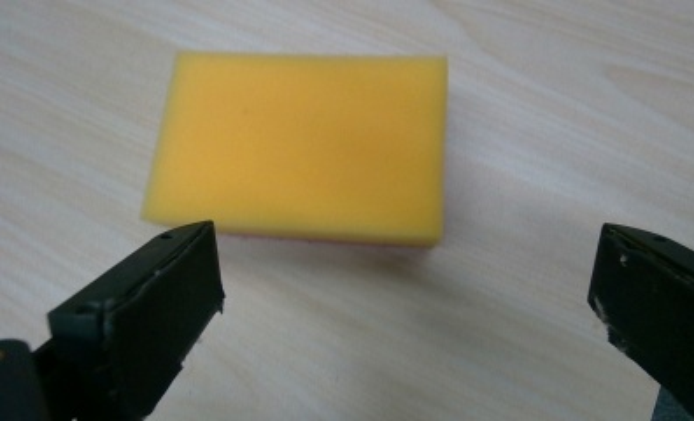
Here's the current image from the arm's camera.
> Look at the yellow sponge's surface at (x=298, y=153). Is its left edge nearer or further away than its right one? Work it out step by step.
Normal (right, down, forward): [-0.13, -0.23, -0.96]
Result: further away
